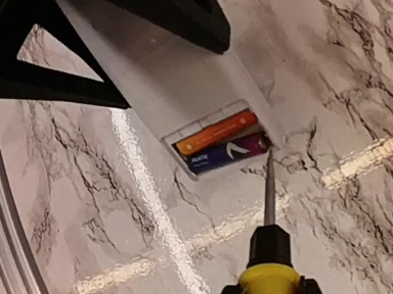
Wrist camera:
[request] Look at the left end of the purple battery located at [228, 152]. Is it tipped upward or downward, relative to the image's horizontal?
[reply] downward
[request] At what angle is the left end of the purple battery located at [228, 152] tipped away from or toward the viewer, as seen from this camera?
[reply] away from the viewer by 33 degrees
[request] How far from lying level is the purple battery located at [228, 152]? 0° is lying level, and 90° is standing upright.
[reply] 21 degrees
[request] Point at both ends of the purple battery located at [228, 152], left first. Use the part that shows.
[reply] [187, 166] and [268, 139]
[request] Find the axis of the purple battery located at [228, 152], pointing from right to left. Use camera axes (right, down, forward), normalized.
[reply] x=-0.75, y=0.28, z=0.60
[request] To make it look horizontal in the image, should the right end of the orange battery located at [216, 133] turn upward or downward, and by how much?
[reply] turn it downward by 26 degrees
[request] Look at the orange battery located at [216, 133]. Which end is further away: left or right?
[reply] the left end
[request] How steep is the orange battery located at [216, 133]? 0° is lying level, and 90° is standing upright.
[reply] 19 degrees
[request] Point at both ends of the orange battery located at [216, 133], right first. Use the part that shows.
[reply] [254, 114] and [178, 151]
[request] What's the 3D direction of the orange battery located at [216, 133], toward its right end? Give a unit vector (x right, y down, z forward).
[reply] x=0.75, y=-0.36, z=-0.55
